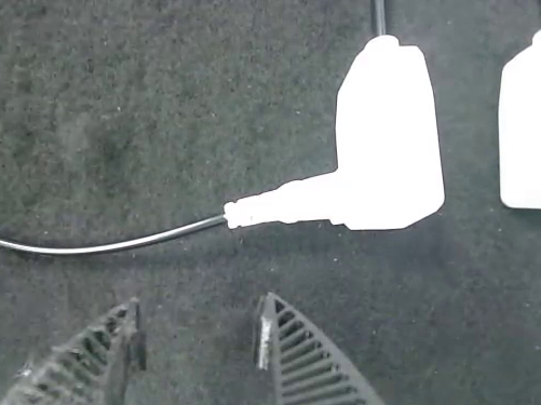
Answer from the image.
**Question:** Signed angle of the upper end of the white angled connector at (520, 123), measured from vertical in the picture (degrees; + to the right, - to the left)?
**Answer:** 2

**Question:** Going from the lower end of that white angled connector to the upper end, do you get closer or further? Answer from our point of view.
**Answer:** further

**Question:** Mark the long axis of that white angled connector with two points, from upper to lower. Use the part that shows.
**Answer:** (522, 34) and (516, 208)

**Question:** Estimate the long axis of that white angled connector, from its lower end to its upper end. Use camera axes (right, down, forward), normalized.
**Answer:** [0.07, -0.98, 0.17]

